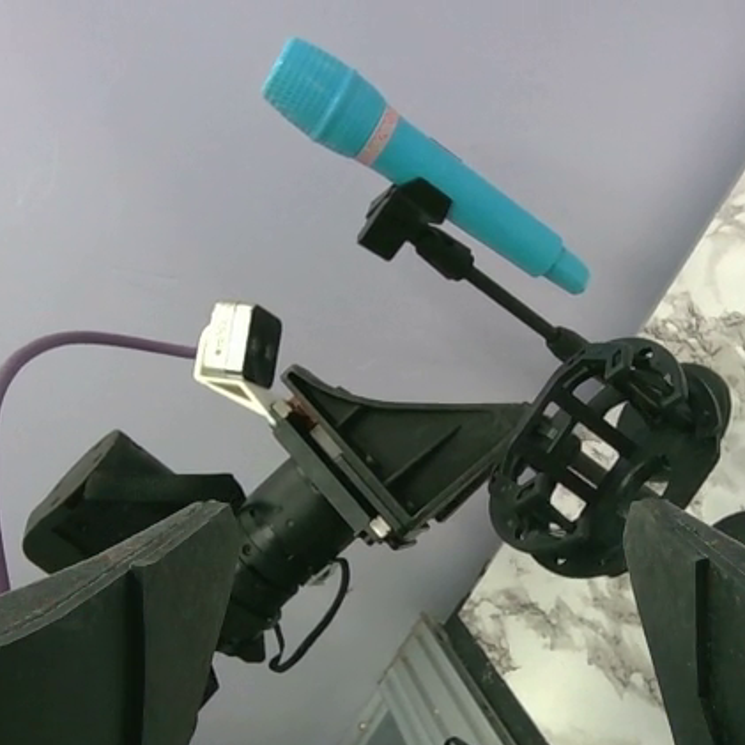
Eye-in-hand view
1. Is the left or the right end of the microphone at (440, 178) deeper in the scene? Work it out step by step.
Ends: left (277, 60); right (586, 285)
Axis, right to left (right, down, forward): (-0.83, -0.46, -0.31)
Result: Right.
